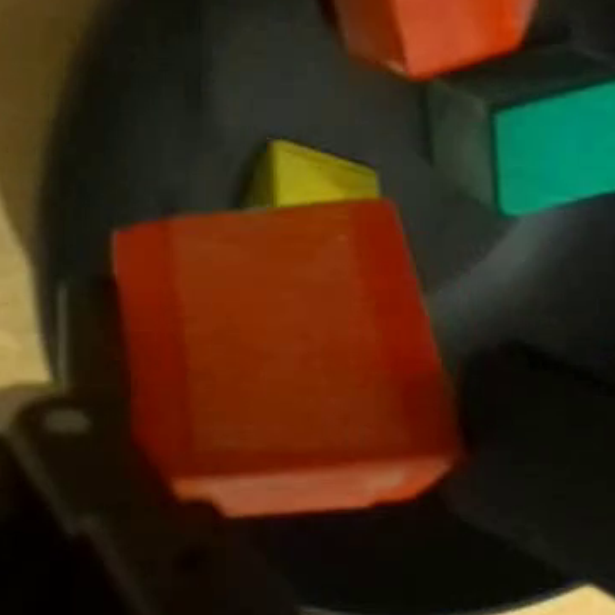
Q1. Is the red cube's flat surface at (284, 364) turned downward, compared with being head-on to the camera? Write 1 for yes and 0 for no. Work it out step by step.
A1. Normal (right, down, forward): [0.14, -0.55, -0.82]
Result: 0

